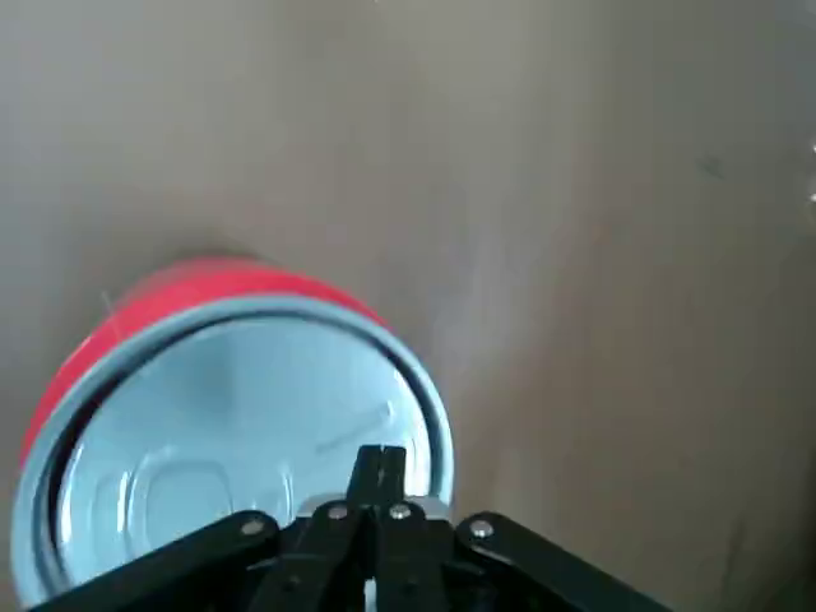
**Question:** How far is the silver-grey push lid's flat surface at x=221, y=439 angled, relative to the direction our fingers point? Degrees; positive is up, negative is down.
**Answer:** -2

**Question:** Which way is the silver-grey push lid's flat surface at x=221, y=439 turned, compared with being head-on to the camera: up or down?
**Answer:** Down

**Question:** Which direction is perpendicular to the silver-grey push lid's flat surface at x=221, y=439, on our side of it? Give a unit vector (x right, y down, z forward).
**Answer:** [0.41, 0.12, -0.90]

